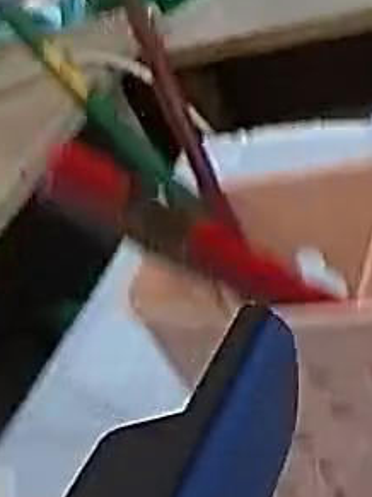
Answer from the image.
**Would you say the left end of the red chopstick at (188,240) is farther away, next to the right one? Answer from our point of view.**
No

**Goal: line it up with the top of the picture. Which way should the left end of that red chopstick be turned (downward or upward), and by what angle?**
Turn it downward by 27°

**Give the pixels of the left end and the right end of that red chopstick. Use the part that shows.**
(48,165) and (331,310)

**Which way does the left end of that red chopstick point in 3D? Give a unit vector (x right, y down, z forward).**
[-0.82, -0.40, -0.40]

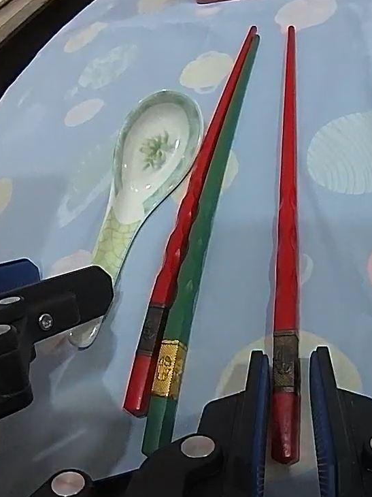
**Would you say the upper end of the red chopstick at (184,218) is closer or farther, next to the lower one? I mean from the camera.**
Farther

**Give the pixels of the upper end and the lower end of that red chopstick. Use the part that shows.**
(254,27) and (131,415)

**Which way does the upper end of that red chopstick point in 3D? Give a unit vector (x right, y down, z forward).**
[0.24, -0.84, 0.49]

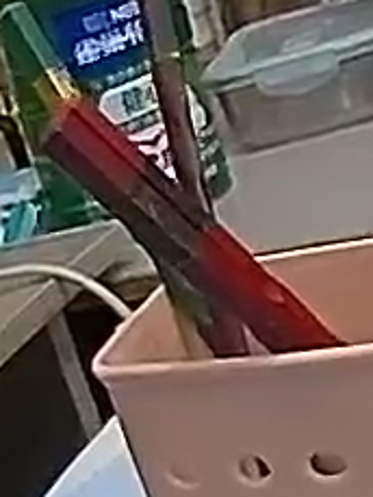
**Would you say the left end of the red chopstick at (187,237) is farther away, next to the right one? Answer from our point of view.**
No

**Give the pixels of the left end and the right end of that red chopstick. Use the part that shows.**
(51,114) and (325,359)

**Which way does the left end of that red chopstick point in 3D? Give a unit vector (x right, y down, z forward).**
[-0.71, -0.61, -0.35]

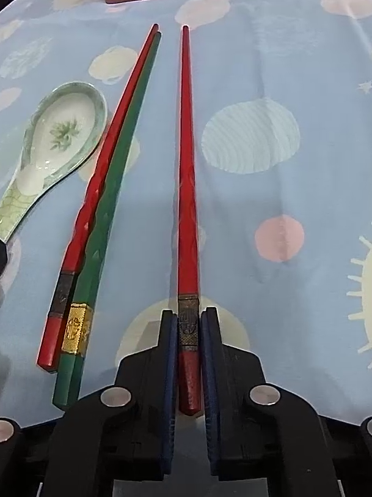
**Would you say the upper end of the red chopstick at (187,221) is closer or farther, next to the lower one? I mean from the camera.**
Farther

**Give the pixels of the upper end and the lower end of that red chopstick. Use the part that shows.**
(185,26) and (189,415)

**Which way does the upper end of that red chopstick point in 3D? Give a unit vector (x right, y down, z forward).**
[-0.01, -0.85, 0.53]

